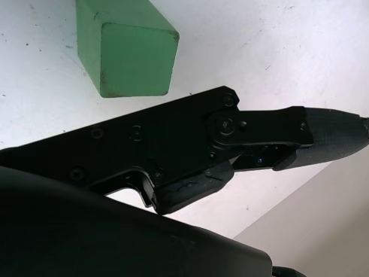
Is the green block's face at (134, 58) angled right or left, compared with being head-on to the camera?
Right.
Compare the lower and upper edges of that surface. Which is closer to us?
Upper.
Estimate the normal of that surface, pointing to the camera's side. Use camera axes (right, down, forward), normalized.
(0.45, 0.64, -0.63)
